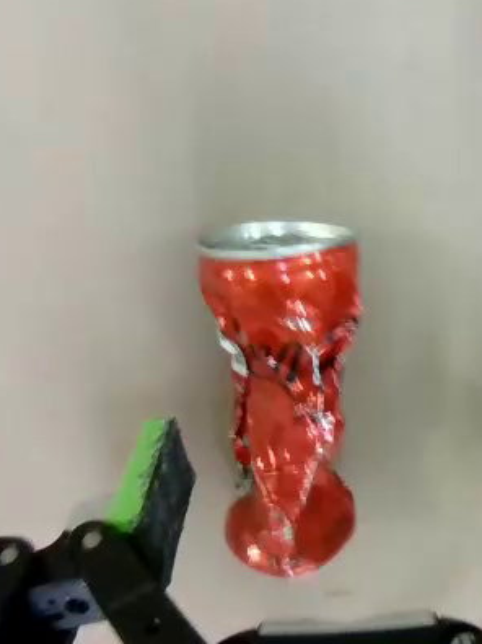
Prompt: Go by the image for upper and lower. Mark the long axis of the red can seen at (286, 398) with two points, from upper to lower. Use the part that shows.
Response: (283, 222) and (292, 574)

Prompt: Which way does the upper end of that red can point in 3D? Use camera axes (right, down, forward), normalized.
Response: [-0.04, -0.93, -0.37]

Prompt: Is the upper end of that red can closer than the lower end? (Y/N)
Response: Y

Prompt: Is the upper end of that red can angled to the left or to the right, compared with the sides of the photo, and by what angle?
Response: 1 degree left

